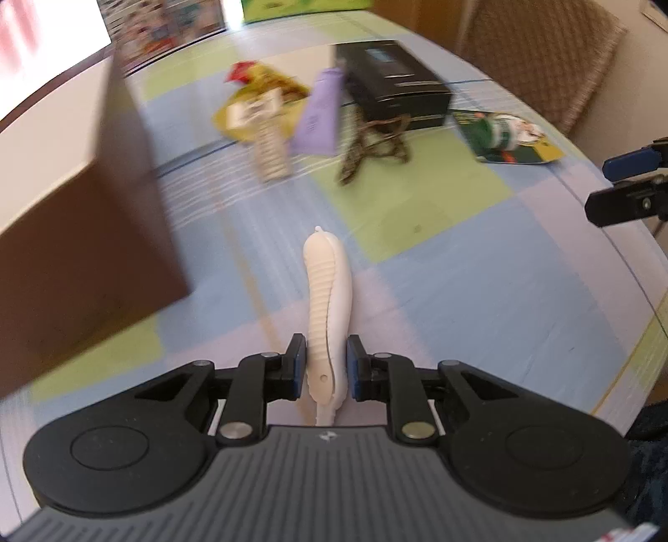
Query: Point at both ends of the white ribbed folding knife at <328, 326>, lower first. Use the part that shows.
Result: <330, 426> and <326, 225>
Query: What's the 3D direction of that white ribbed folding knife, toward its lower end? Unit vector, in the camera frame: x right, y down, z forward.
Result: (0.03, 0.86, -0.51)
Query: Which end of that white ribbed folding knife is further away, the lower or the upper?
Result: The upper end.
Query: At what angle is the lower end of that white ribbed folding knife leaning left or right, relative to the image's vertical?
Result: 1° right.
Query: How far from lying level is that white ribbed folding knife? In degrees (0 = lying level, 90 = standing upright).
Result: 3°.
